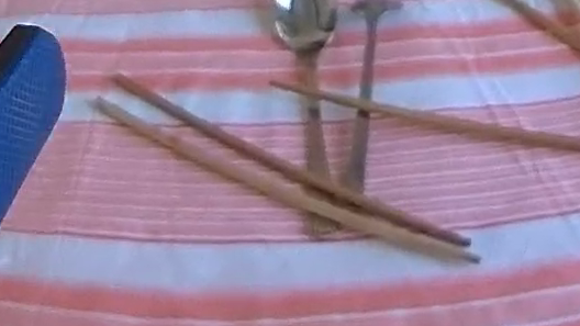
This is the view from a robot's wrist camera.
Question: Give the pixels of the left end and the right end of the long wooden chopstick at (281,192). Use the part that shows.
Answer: (92,104) and (478,260)

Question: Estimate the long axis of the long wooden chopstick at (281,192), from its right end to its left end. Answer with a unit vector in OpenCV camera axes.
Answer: [-0.87, -0.35, 0.35]

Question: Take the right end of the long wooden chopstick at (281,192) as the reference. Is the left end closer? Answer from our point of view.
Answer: no

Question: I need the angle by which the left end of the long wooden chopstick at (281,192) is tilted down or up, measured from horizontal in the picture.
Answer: up by 22°

